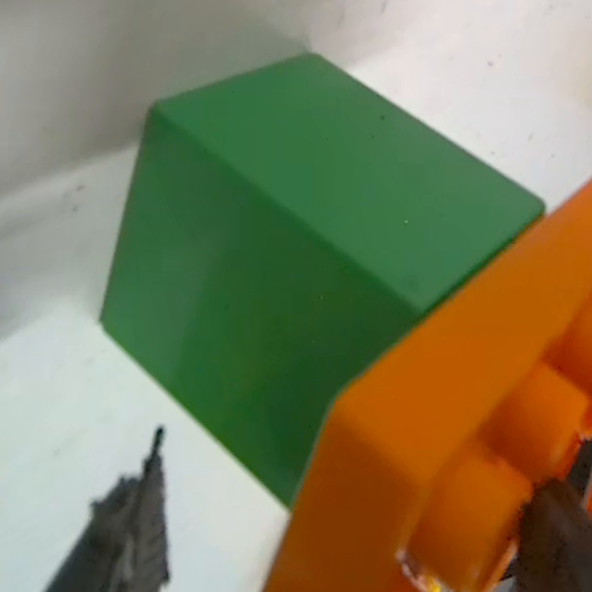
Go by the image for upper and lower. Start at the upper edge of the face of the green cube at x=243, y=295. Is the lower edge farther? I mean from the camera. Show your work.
Normal (right, down, forward): (-0.58, 0.37, -0.73)
Result: yes
